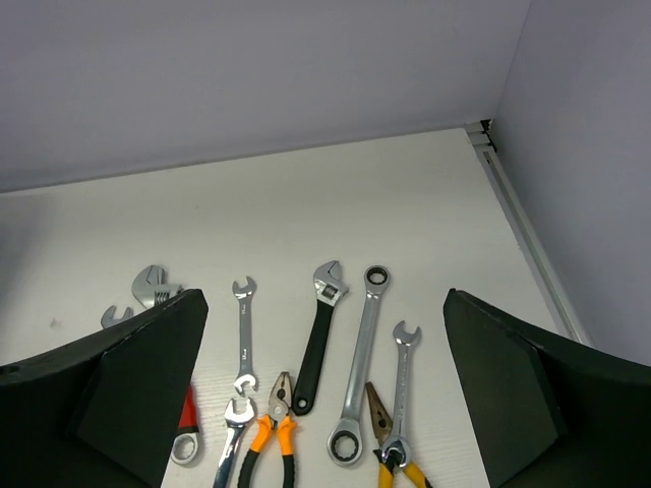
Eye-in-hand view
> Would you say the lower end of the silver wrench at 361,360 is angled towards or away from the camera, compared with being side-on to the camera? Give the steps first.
Ends: lower 340,465; upper 379,266
Axis, upper to lower (right, down, forward): [-0.24, 0.81, -0.54]
Result: Towards.
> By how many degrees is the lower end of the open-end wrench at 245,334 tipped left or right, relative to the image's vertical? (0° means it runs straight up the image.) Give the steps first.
Ends: lower 246,395; upper 245,277
Result: 1 degree right.
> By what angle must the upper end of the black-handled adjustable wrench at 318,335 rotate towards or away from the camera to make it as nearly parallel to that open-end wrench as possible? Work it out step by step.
Ends: upper 335,260; lower 300,416
Axis, lower to upper (right, down, forward): [0.20, -0.83, 0.52]
Other ends: upper 245,277; lower 246,395
Other axis, lower to upper: [-0.12, -0.81, 0.57]
Result: Turn it 4 degrees away from the camera.
